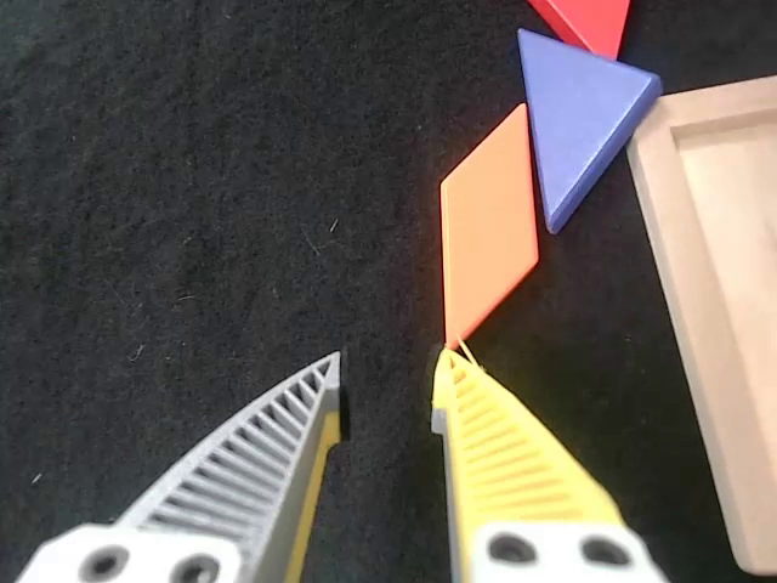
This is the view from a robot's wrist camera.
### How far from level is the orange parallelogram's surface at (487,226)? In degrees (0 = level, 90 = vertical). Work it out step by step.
Normal (right, down, forward): [-0.20, -0.30, -0.93]
Up: [-0.14, -0.26, -0.96]
Result: 5°.

